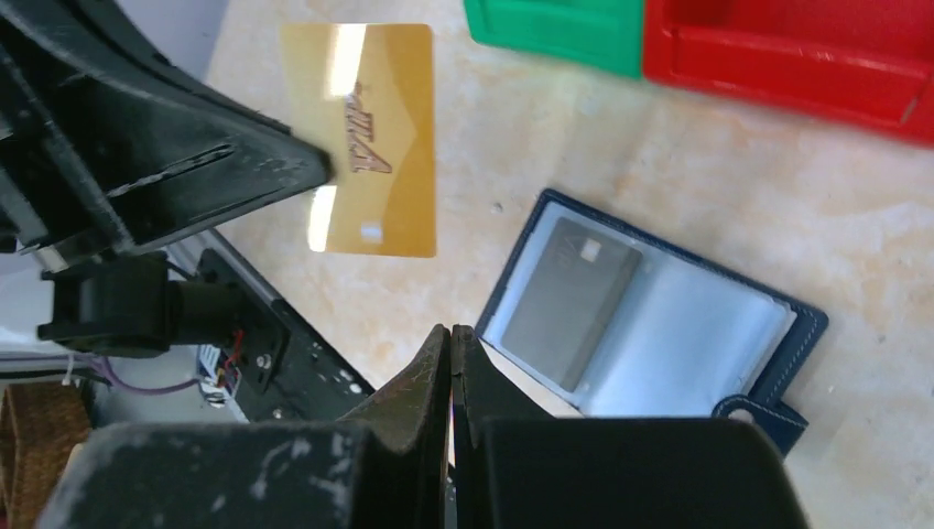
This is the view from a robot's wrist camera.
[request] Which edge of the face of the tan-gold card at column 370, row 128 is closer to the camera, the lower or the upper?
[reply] The upper edge
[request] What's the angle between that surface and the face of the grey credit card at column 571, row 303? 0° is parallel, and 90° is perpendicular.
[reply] 45 degrees
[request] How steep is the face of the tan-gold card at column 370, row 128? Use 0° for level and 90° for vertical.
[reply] 45 degrees
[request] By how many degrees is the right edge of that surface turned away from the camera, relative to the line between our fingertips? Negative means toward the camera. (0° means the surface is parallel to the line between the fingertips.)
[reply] -3
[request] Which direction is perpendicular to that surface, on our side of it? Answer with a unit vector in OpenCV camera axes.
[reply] (-0.05, 0.42, -0.91)
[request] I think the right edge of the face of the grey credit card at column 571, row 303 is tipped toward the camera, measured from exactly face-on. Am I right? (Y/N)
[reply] Y
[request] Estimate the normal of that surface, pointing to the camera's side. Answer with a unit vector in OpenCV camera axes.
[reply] (-0.60, -0.11, -0.79)
